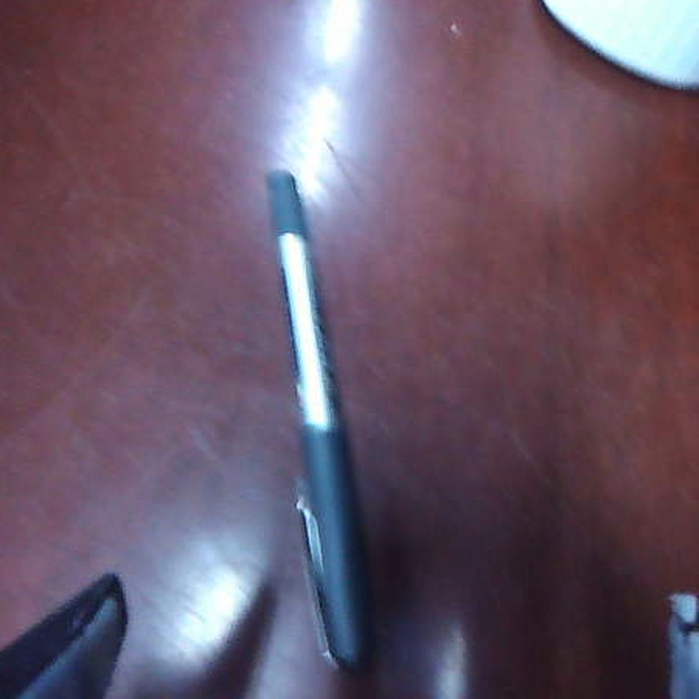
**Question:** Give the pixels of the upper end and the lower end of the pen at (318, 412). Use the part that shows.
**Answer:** (284, 171) and (352, 669)

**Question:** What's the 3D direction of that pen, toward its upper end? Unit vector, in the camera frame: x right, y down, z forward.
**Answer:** x=-0.15, y=-0.93, z=0.34

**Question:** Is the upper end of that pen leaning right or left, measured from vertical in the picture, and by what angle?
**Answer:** 8 degrees left

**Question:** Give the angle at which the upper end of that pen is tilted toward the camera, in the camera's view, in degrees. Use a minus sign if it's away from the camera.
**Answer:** -17

